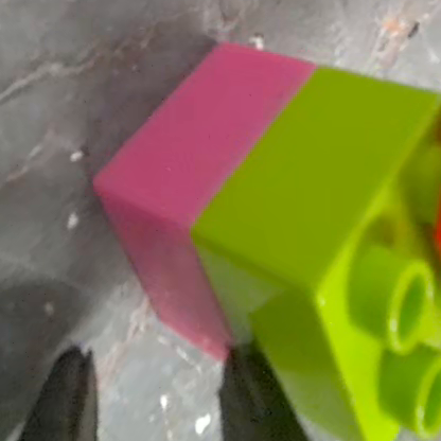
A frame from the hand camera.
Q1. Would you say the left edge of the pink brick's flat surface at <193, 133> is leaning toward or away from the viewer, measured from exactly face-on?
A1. Away.

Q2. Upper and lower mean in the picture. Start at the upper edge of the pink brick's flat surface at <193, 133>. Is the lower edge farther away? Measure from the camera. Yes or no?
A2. No.

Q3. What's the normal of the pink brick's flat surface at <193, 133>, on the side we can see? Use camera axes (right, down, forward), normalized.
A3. [-0.32, -0.58, -0.75]

